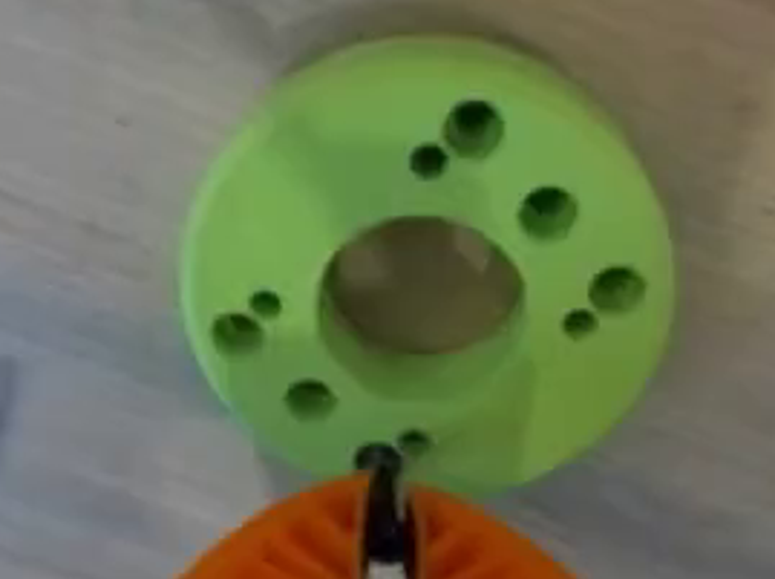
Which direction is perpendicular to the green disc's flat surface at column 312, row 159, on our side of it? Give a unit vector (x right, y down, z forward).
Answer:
(-0.07, 0.46, -0.88)
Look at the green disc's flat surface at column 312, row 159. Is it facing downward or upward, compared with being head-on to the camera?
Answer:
Down
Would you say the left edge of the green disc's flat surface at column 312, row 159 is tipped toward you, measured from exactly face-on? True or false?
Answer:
False
